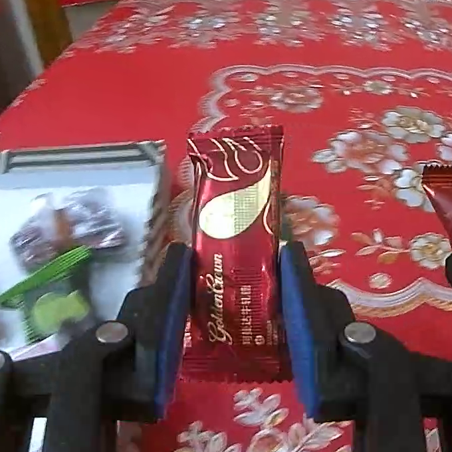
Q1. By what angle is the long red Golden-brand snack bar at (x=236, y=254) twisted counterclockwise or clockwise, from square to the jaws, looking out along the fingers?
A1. 1° counterclockwise.

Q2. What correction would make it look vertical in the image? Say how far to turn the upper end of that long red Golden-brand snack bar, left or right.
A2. Turn it 1° right.

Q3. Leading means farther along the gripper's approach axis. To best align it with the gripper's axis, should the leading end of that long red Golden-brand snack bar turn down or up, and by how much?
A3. Turn it 47° down.

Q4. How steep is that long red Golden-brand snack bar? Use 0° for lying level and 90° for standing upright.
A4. 23°.

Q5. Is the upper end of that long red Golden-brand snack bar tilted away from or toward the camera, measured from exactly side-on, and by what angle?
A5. 14° away.

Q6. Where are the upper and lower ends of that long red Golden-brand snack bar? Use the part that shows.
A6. (x=233, y=126) and (x=237, y=380)

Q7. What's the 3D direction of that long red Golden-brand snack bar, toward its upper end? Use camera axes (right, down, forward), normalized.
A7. [-0.01, -0.96, 0.29]

